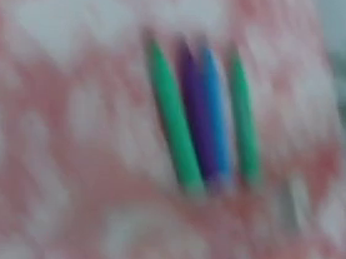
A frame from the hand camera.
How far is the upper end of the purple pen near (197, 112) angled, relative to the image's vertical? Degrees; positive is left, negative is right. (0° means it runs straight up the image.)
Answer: 11
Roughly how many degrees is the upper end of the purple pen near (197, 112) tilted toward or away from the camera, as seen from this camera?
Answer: Away by 1 deg
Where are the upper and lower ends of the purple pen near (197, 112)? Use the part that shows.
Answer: (183, 41) and (210, 182)
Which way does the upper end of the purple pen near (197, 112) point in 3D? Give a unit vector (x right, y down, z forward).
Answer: [-0.19, -0.98, -0.01]
